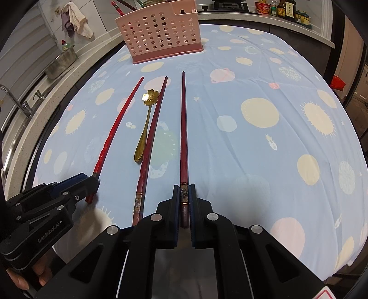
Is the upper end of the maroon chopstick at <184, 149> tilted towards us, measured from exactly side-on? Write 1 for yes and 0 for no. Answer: 0
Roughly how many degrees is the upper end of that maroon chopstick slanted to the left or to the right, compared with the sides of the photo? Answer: left by 1°
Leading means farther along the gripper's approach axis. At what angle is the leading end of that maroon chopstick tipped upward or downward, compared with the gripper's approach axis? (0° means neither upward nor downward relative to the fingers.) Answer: up by 44°
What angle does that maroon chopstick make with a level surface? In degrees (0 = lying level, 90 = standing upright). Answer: 2°
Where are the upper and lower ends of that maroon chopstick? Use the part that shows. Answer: <183, 71> and <184, 228>
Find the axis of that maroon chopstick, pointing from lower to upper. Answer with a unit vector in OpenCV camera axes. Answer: (-0.01, -0.84, 0.54)
